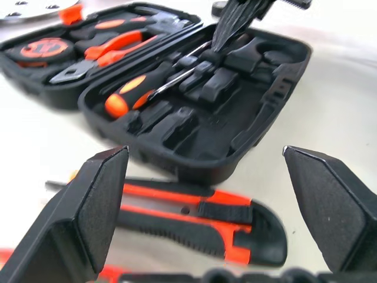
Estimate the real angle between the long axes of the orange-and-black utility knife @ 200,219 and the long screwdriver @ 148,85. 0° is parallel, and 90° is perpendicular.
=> 73°.
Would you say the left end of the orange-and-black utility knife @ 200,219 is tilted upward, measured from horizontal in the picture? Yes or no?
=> Yes.
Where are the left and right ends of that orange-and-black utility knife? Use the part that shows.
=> 119,195 and 288,245
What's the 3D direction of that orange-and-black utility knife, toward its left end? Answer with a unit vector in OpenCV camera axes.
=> x=-0.95, y=-0.20, z=0.24
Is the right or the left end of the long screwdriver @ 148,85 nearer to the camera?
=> Left.
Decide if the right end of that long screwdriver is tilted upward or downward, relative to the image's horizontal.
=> Up.
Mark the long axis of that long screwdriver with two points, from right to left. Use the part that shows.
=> 188,60 and 107,111
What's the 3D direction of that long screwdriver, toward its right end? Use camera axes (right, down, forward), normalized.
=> x=0.58, y=-0.57, z=0.58
